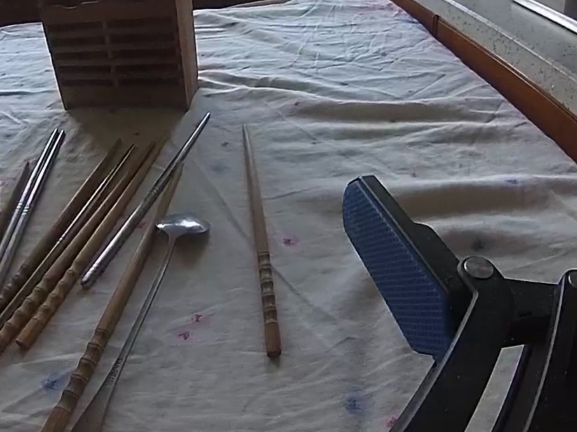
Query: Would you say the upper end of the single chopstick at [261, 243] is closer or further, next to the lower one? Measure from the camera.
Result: further
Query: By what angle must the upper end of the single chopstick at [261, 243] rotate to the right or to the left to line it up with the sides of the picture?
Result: turn it 8 degrees right
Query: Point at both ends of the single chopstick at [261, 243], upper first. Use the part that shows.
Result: [243, 125] and [275, 359]
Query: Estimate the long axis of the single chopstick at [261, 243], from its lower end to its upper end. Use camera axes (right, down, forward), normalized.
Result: x=-0.17, y=-0.66, z=0.73
